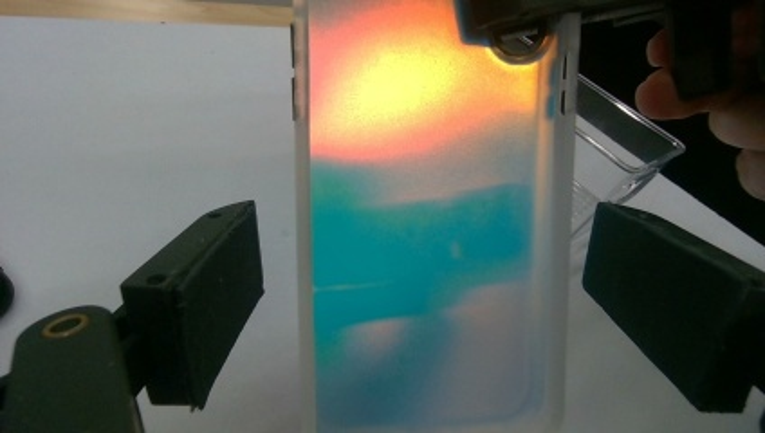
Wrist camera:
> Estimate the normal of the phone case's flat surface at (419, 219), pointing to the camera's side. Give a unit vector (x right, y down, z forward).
(0.12, 0.04, -0.99)
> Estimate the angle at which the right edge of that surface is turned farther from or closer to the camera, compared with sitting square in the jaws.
Farther from the camera by 7°.
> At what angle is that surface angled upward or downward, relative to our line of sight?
Downward by 3°.
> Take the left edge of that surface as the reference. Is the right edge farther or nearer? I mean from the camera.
Farther.
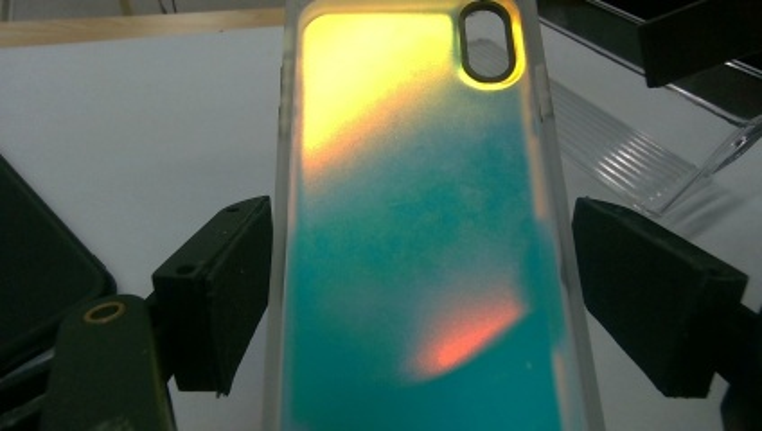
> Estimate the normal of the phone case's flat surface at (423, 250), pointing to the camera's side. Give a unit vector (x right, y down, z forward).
(0.00, -0.28, -0.96)
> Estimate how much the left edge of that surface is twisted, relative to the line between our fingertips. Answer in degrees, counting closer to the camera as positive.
0
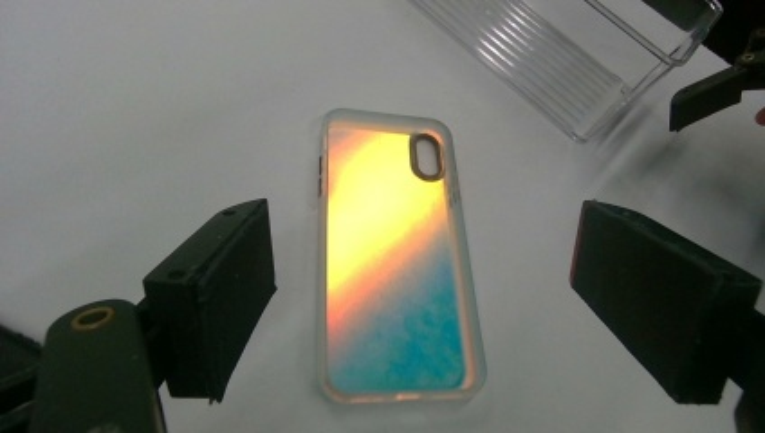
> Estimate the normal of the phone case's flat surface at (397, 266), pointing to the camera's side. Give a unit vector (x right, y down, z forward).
(0.24, -0.44, -0.87)
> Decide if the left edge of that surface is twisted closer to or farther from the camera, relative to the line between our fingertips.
Closer to the camera.
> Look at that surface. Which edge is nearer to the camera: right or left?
The left edge.
